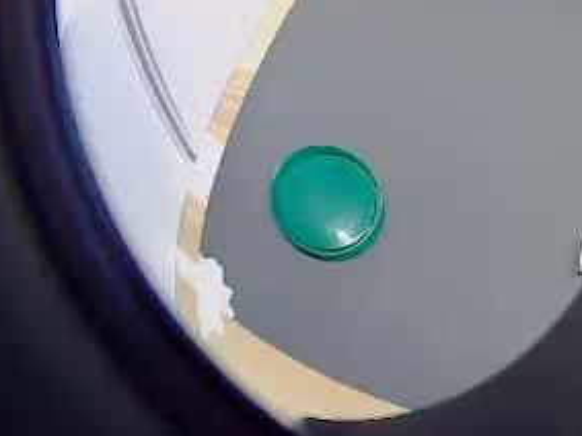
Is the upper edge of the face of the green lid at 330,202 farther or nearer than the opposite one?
Farther.

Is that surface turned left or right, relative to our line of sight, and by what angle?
Left by 22°.

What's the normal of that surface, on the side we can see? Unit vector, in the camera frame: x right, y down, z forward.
[-0.38, -0.50, -0.78]

